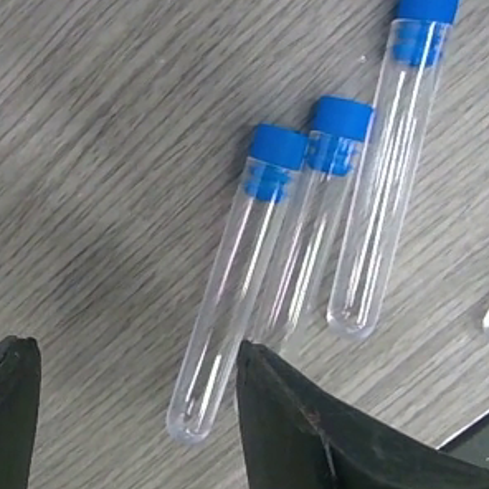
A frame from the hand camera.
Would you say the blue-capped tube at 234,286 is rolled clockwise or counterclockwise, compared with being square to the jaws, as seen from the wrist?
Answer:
clockwise
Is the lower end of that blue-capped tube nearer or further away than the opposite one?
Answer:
further away
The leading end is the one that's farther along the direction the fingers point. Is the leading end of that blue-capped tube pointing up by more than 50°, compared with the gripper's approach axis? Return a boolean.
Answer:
true
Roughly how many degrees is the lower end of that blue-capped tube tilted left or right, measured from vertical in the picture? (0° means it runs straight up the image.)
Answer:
18° left
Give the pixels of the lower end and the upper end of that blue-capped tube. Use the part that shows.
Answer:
183,442 and 284,129
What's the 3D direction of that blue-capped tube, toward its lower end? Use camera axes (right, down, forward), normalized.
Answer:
(-0.29, 0.93, 0.21)
